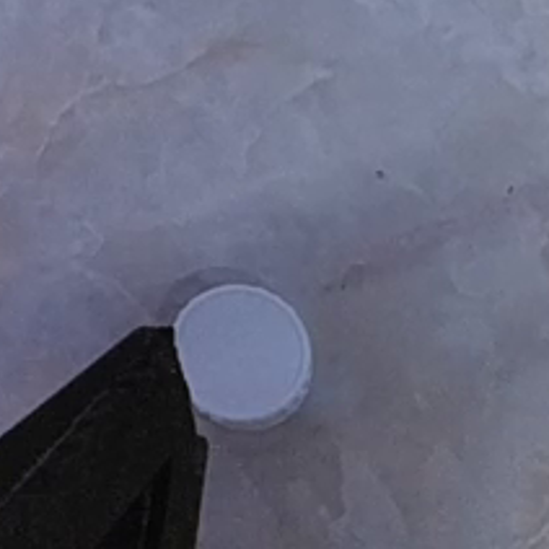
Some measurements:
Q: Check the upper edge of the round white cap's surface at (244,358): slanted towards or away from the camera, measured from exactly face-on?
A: Away
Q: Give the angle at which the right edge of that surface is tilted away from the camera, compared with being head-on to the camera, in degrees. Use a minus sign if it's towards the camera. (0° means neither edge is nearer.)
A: -4
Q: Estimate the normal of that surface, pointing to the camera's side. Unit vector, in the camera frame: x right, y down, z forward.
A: x=-0.03, y=-0.25, z=-0.97
